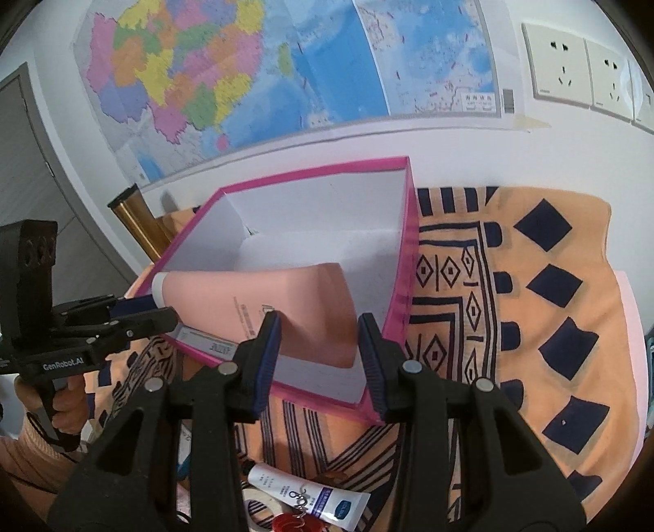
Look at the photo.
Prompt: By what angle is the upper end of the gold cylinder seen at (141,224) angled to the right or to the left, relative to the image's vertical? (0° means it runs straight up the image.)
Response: left by 34°

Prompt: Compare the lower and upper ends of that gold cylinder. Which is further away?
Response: lower

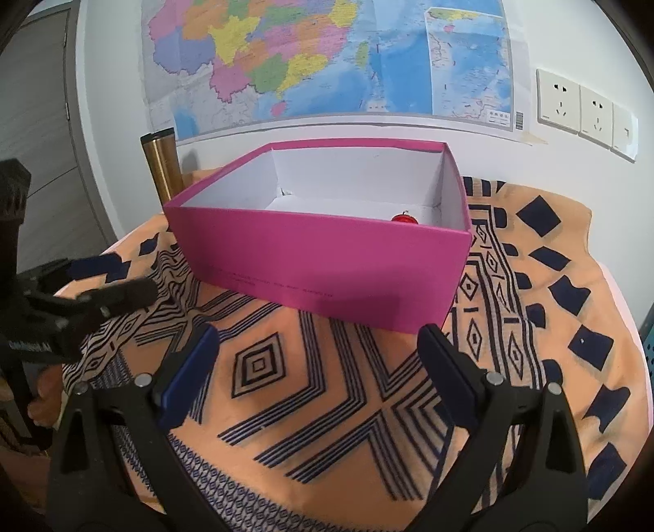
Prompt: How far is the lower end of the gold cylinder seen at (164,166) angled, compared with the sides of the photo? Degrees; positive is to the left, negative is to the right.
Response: -13

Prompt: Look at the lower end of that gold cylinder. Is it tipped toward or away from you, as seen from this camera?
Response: away

